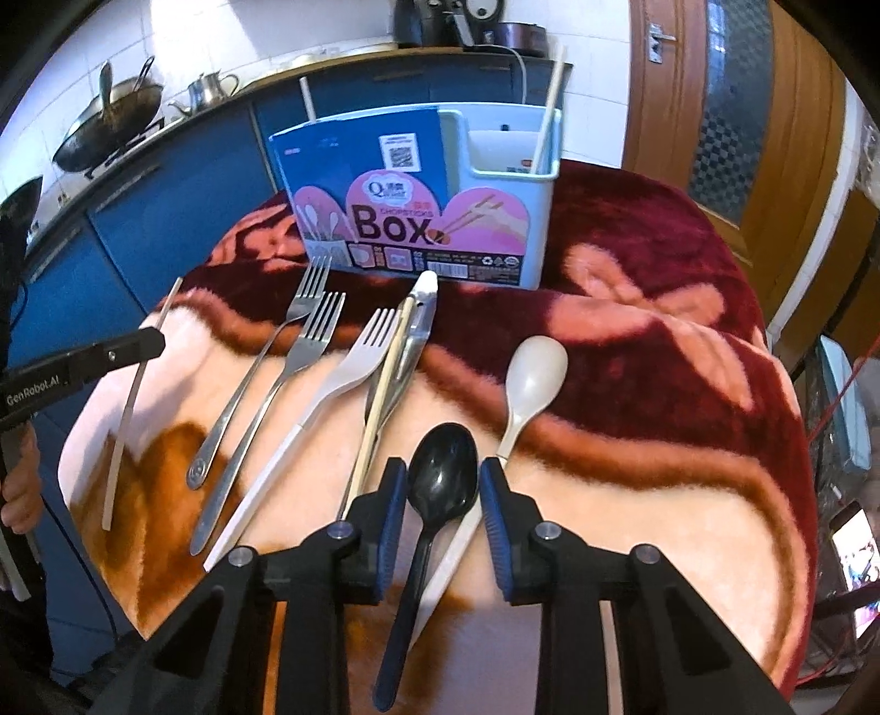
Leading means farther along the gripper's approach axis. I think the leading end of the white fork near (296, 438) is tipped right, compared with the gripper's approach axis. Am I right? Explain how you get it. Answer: Ends: upper (399, 311); lower (206, 570)
Axis, lower to upper (right, down, forward): [0.49, -0.70, 0.52]
Fingers: [0.00, -0.19, 0.98]
Result: yes
